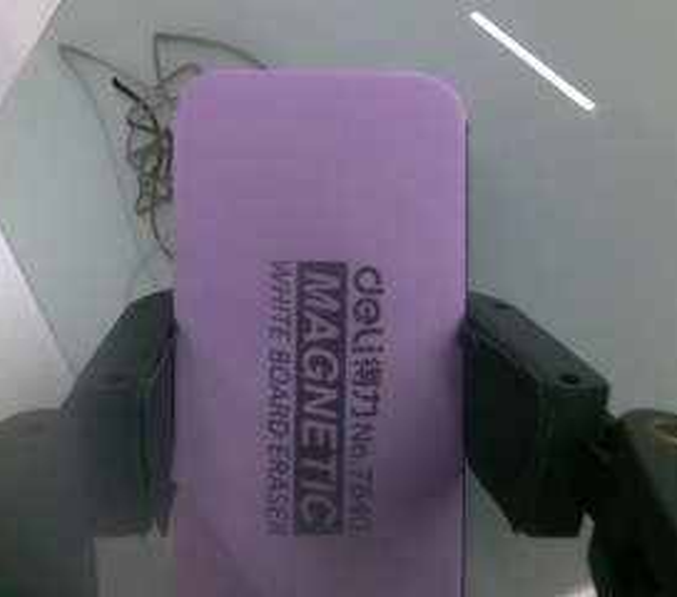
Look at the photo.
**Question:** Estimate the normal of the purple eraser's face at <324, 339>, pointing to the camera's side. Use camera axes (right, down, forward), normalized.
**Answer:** (0.10, -0.03, -0.99)

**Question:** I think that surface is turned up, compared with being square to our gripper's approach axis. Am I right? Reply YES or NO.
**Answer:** YES

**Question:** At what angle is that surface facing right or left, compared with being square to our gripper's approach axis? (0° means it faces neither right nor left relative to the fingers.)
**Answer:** 2° left

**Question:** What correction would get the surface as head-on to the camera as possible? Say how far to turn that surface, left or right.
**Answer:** Turn it 4° left

